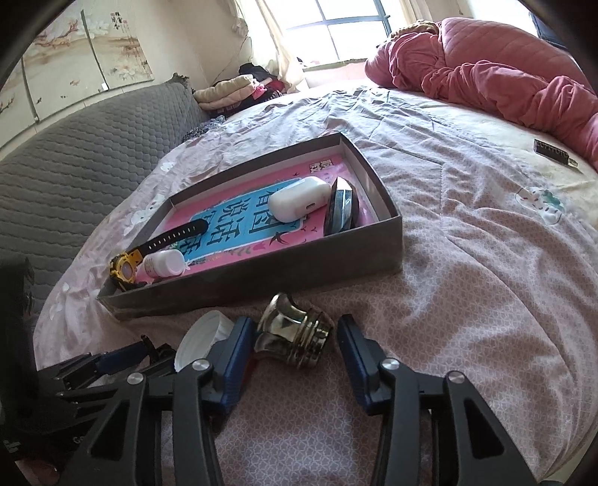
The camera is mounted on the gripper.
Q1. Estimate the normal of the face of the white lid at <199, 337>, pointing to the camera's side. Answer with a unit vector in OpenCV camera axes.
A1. [-0.47, -0.65, -0.60]

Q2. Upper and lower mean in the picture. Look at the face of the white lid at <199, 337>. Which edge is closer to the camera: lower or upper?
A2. lower

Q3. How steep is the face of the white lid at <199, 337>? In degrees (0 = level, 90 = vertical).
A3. 12°

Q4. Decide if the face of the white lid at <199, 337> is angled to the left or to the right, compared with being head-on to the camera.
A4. left

